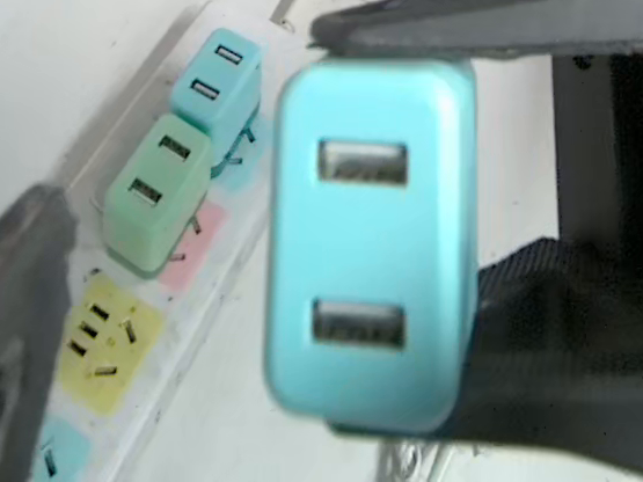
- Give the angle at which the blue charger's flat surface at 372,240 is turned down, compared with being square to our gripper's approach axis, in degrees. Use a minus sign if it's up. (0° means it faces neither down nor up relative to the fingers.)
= -36
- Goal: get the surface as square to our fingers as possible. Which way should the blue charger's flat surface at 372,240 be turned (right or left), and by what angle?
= turn it right by 7 degrees
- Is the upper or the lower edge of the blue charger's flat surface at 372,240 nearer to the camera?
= upper
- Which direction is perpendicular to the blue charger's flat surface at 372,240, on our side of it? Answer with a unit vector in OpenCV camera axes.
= (-0.17, 0.34, -0.92)
